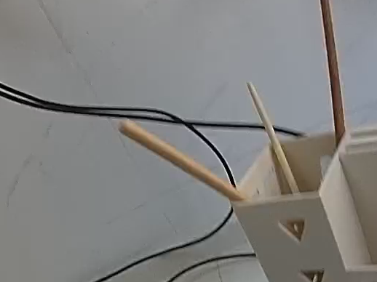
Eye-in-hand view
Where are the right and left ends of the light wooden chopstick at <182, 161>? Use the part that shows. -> <243, 201> and <120, 122>
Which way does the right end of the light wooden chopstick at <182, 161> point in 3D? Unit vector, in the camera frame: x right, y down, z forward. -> (0.75, 0.52, 0.41)
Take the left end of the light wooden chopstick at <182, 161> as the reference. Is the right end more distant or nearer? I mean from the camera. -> More distant.
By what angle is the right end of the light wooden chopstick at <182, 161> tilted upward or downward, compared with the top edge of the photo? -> 32° down.
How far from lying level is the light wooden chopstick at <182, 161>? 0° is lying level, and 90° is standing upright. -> 62°.
